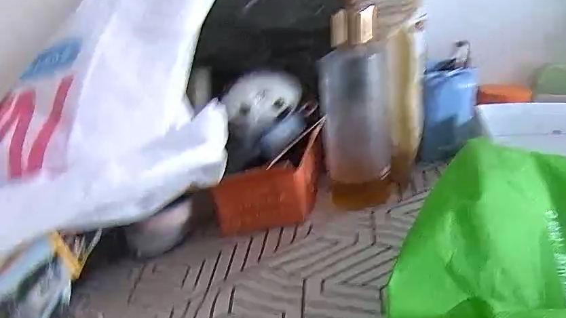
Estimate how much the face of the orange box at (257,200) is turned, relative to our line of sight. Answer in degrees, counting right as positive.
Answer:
-9
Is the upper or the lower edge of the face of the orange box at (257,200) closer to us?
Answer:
the upper edge
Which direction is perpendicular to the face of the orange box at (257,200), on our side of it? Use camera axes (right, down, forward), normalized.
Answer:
[-0.11, 0.44, -0.89]
